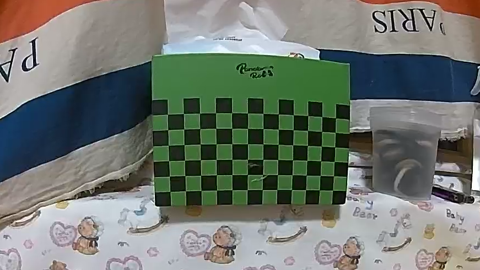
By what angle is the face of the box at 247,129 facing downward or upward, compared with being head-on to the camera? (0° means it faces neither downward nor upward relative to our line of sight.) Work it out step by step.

Normal (right, down, forward): (0.13, 0.01, -0.99)
Result: 0°

